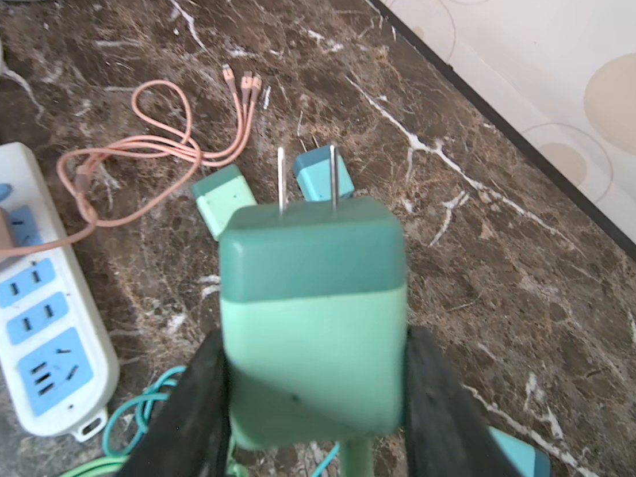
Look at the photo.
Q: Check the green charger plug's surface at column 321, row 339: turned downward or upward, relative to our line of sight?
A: Downward
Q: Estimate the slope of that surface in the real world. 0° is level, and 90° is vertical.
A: 31 degrees
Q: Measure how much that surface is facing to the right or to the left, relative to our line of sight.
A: To the right by 4 degrees
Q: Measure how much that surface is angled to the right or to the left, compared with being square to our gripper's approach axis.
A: To the right by 2 degrees
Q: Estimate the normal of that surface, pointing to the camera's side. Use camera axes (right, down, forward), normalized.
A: x=0.05, y=0.26, z=-0.96
